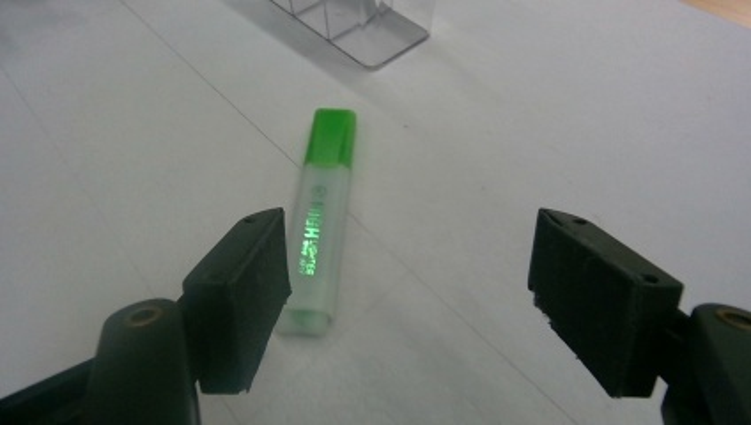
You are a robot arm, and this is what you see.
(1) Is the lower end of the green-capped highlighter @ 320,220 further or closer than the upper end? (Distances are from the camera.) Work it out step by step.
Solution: Ends: lower 305,334; upper 335,108
Axis, upper to lower (right, down, forward): [-0.04, 0.85, -0.52]
Result: closer
